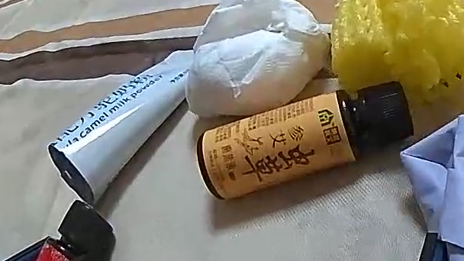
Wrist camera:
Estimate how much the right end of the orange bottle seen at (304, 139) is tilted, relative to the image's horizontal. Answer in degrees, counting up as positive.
16
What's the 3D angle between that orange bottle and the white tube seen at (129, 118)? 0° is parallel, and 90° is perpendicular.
58 degrees
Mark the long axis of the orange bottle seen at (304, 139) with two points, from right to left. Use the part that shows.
(410, 109) and (199, 170)
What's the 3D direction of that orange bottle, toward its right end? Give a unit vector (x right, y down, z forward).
(0.93, -0.27, -0.24)
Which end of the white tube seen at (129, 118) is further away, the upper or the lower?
The upper end
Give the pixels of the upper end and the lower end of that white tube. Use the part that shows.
(195, 55) and (69, 186)
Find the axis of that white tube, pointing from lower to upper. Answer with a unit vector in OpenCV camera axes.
(0.54, -0.62, 0.57)
